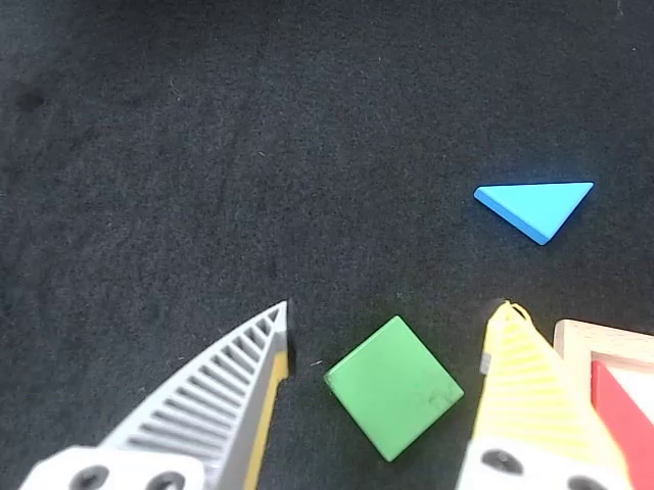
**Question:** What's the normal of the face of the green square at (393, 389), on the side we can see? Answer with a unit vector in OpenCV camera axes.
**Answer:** (0.03, -0.32, -0.95)

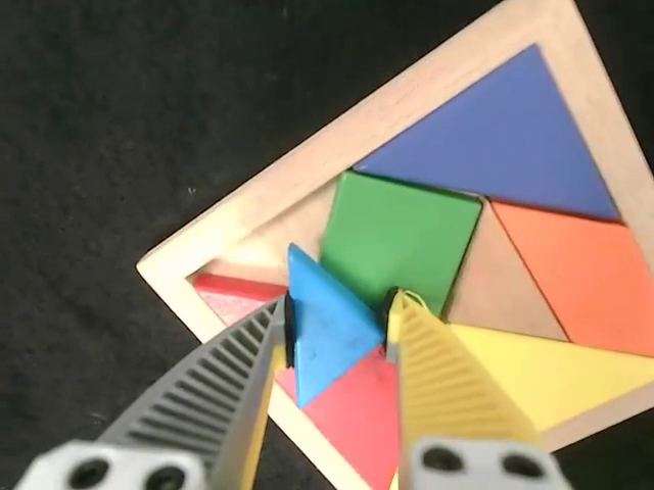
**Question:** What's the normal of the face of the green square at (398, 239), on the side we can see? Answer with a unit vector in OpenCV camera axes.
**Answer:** (-0.02, 0.39, -0.92)

